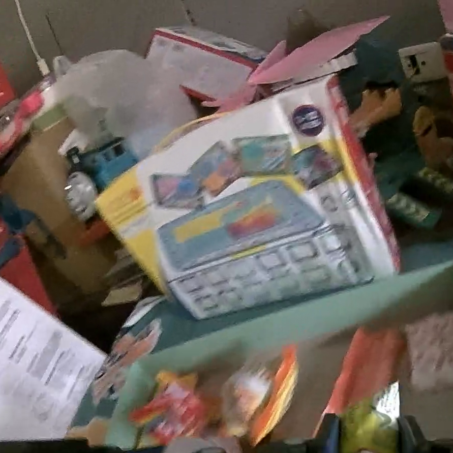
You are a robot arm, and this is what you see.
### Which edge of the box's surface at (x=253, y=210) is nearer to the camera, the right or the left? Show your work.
Normal (right, down, forward): [-0.32, 0.57, -0.76]
Result: Right

